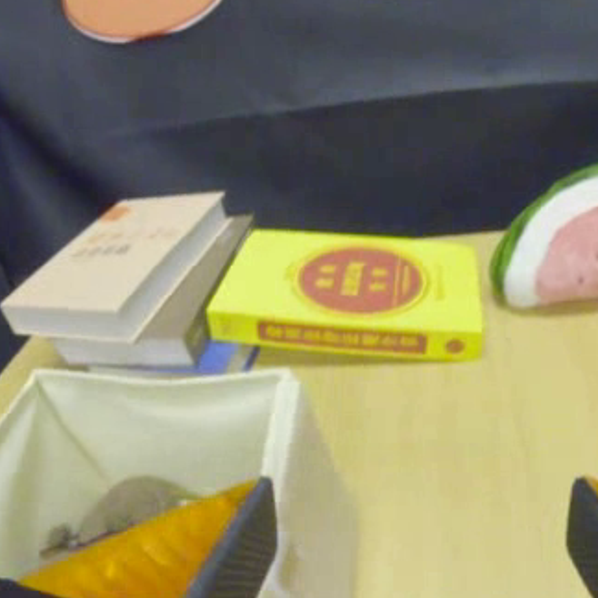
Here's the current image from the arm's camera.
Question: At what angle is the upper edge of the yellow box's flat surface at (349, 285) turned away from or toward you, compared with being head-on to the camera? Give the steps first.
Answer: Normal (right, down, forward): x=-0.04, y=-0.78, z=-0.62
Result: 53 degrees away from me

